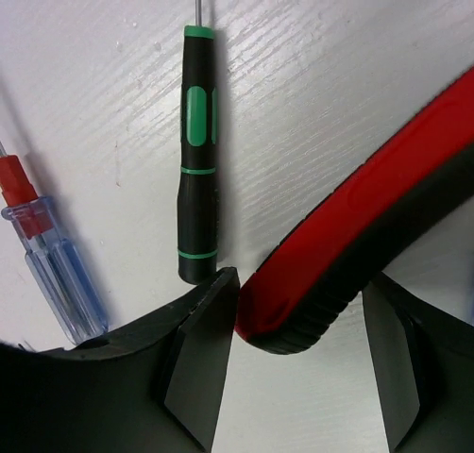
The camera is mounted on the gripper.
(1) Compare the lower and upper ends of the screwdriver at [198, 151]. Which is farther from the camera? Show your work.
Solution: Ends: upper [199, 0]; lower [197, 284]
Axis, lower to upper (right, down, forward): (0.04, -0.94, -0.34)
Result: lower
